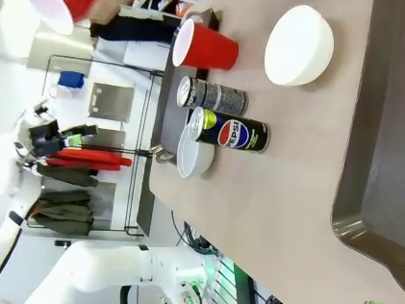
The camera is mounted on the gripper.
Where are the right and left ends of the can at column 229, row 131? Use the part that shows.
column 269, row 140 and column 188, row 123
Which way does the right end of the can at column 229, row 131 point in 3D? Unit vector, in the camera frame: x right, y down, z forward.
(0.92, 0.16, 0.36)
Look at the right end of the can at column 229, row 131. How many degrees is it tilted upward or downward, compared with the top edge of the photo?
Down by 12°.
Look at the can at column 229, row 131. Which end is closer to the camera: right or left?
Left.
